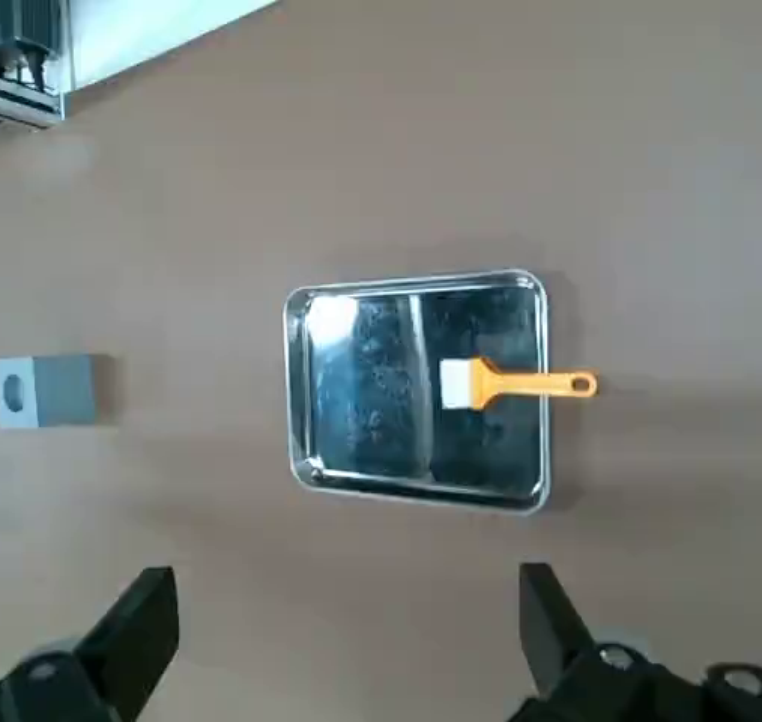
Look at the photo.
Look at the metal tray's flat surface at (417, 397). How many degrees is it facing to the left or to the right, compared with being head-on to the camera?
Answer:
Left by 27°.
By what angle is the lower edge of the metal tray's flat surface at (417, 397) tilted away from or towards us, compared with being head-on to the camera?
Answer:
Away by 8°.
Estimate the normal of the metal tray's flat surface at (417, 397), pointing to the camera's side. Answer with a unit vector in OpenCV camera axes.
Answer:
x=-0.50, y=0.06, z=-0.87
